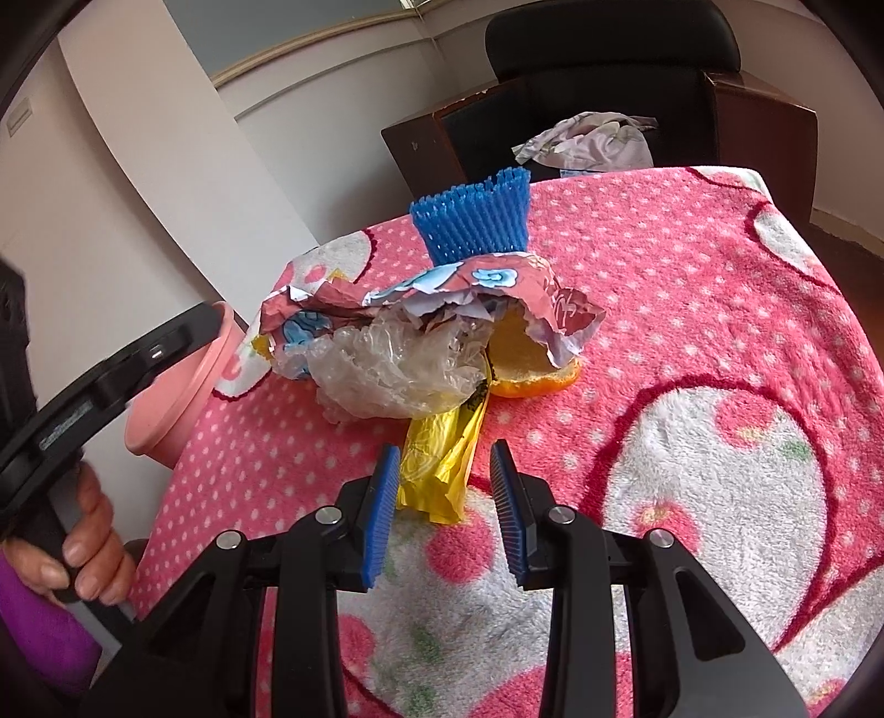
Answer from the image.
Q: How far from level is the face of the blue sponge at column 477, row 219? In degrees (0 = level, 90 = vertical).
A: 73°.
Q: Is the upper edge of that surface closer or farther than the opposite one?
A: Closer.
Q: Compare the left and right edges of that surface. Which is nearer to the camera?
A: Left.
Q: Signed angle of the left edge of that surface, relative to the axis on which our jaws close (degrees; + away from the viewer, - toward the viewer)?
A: -18
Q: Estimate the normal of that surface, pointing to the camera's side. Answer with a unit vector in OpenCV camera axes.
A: x=0.31, y=0.83, z=-0.47
